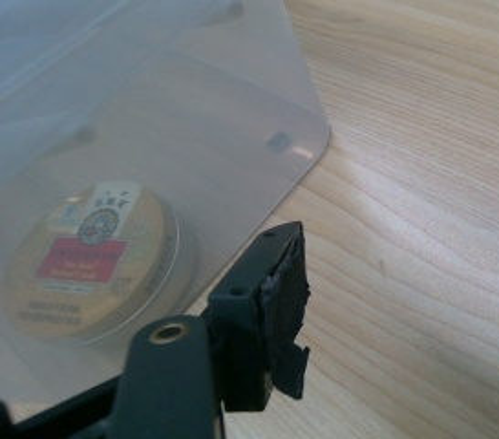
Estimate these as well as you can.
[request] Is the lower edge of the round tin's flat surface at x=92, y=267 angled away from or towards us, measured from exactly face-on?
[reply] Away
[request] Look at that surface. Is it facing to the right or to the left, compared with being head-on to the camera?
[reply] Right
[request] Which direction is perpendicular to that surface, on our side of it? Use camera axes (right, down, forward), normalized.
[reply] [0.63, 0.47, -0.62]
